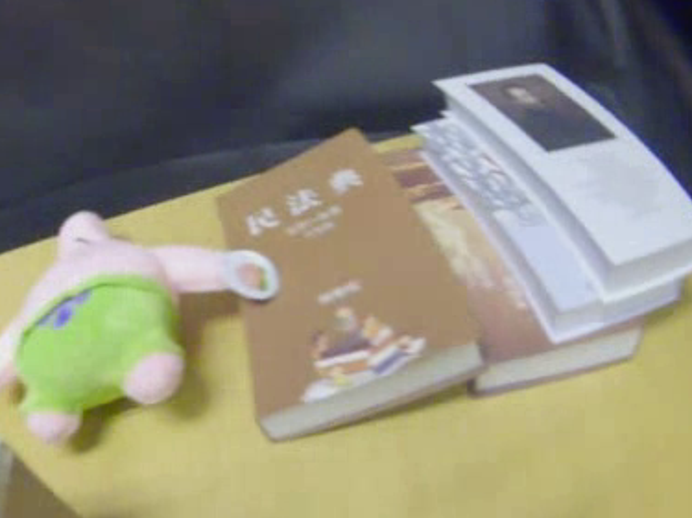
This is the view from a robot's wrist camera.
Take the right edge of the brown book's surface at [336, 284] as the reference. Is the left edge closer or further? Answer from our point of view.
further
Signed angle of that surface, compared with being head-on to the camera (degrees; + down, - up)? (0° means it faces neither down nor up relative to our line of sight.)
-42
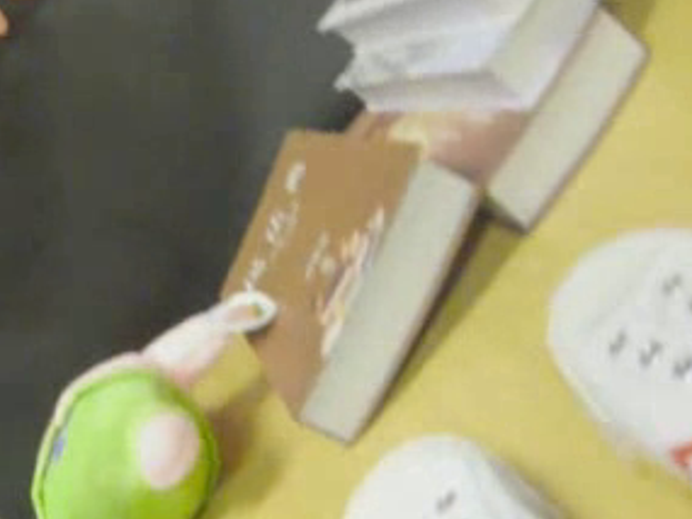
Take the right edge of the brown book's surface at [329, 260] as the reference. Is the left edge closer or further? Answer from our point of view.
further
